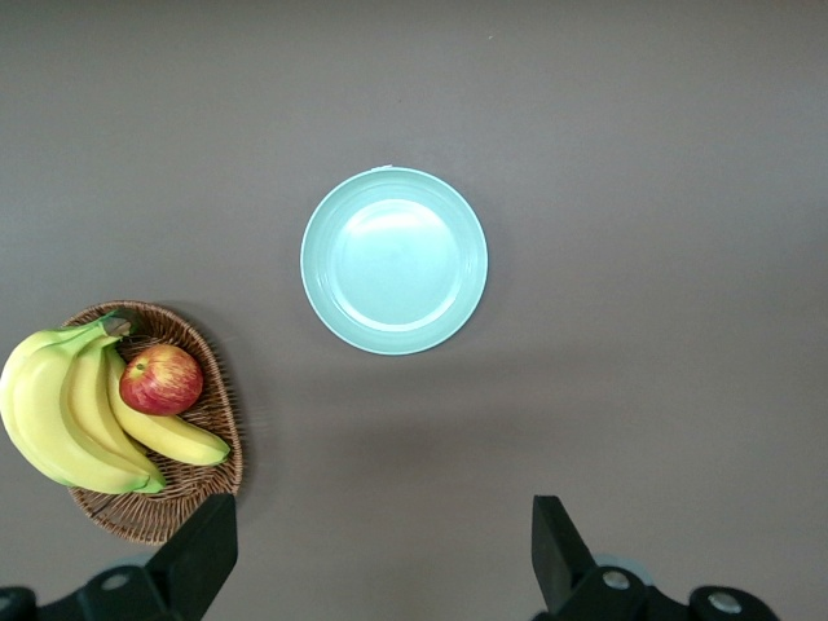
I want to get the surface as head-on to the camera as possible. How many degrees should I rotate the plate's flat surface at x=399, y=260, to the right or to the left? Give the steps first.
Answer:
Normal (right, down, forward): x=-0.03, y=0.08, z=-1.00
Result: turn it right by 3°
